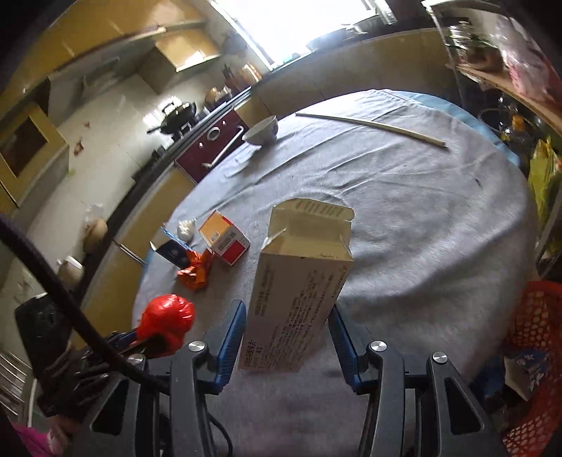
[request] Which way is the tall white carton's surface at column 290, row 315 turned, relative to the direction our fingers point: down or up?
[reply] Down
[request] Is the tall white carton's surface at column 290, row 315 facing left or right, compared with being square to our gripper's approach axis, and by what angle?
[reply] Right by 2°
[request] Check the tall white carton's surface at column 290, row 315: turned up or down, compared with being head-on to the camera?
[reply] Down
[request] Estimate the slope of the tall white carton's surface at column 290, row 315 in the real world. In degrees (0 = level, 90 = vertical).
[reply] 72°
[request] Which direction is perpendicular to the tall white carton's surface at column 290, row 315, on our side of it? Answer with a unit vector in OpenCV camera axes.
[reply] [0.03, 0.35, -0.94]
